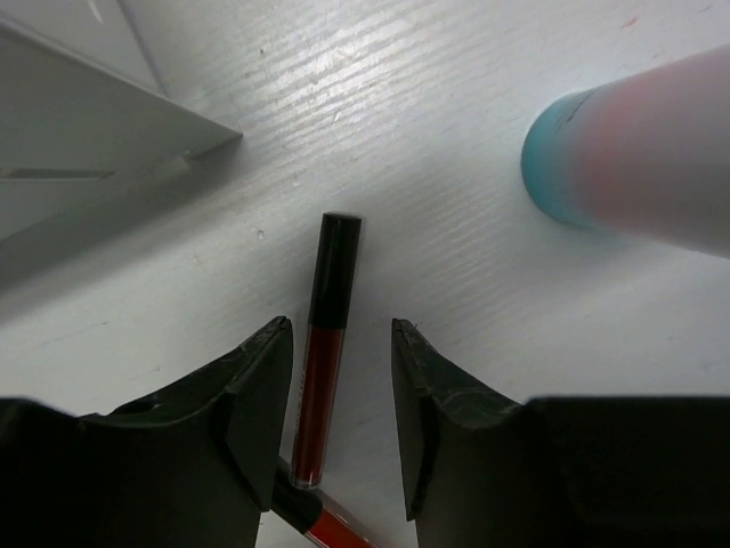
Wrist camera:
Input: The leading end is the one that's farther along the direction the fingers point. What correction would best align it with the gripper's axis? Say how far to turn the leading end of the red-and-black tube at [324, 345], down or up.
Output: Turn it 52° down
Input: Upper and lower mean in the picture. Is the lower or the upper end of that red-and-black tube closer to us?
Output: The upper end
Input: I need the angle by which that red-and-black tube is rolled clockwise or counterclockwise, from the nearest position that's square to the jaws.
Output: 10° clockwise
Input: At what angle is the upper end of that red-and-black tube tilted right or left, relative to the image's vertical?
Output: 8° right
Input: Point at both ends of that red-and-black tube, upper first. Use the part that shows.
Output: [341, 214] and [305, 488]
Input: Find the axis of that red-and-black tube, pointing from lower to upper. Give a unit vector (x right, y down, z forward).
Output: (0.14, -0.97, -0.22)
